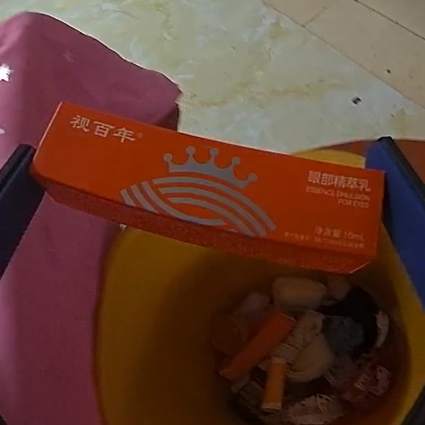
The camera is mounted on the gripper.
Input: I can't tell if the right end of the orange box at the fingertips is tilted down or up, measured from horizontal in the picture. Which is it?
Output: down
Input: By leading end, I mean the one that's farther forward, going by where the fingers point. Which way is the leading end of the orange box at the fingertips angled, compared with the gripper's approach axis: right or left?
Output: left
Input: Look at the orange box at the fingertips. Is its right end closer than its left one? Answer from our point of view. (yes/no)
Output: yes
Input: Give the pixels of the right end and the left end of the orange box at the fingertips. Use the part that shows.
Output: 382,228 and 39,142
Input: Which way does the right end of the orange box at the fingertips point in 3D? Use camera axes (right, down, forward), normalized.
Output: (0.96, 0.25, -0.10)
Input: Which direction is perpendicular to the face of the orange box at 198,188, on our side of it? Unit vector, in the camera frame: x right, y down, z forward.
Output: (-0.02, -0.33, -0.94)
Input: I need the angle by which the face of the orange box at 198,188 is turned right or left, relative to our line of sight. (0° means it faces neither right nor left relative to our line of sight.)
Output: left by 3°
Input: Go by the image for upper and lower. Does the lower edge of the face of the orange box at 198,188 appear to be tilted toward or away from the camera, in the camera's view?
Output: toward the camera
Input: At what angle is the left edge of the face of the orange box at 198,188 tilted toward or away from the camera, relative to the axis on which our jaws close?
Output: away from the camera by 3°
